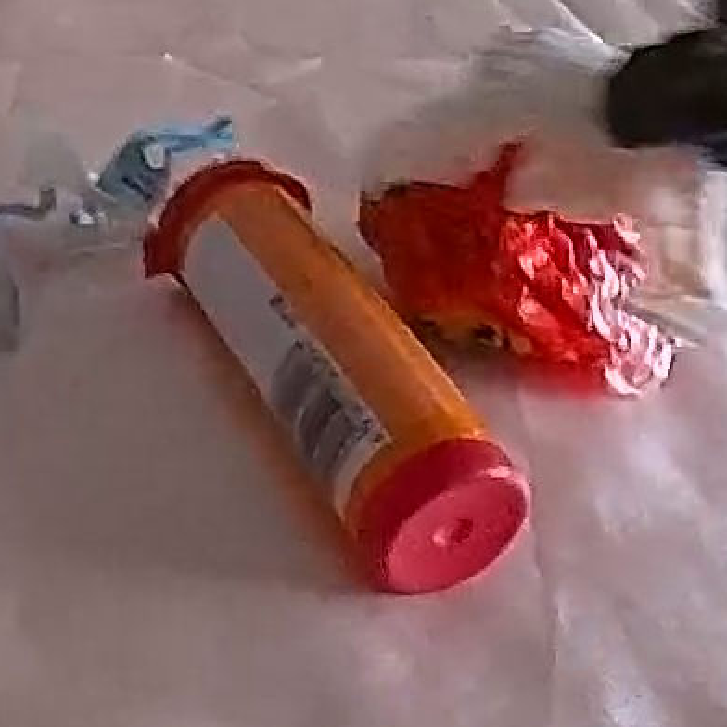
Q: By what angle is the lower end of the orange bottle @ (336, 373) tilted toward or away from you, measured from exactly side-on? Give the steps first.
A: Ends: lower (475, 576); upper (190, 176)
Axis, upper to lower (right, down, forward): (0.44, 0.61, -0.66)
Result: Toward me by 44 deg
